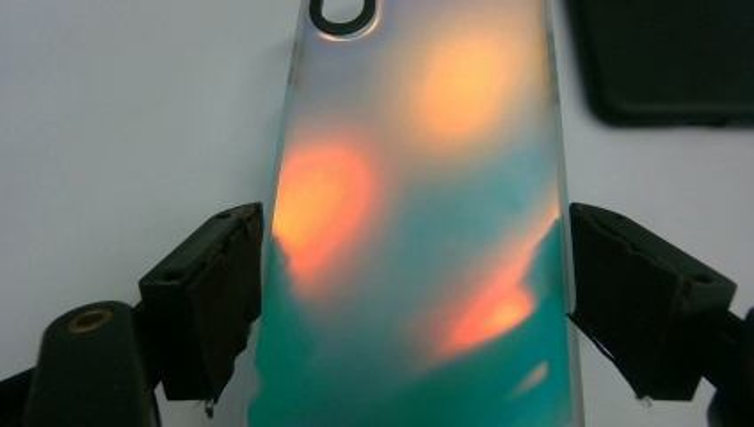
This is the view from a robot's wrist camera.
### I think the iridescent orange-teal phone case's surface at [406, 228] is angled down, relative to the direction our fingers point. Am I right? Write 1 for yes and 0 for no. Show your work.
Normal (right, down, forward): (-0.03, -0.25, -0.97)
Fingers: (0.00, -0.30, 0.95)
Result: 0

